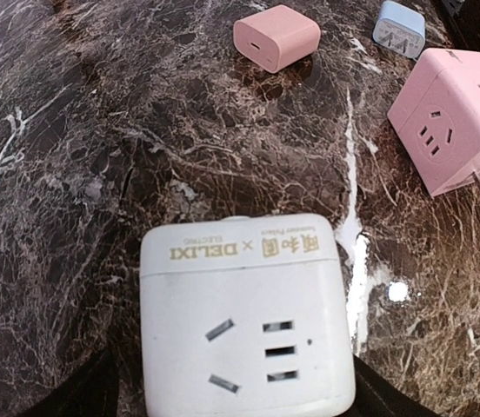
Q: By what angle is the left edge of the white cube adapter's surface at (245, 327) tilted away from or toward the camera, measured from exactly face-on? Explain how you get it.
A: Normal (right, down, forward): x=0.02, y=-0.37, z=-0.93
Result: 3° toward the camera
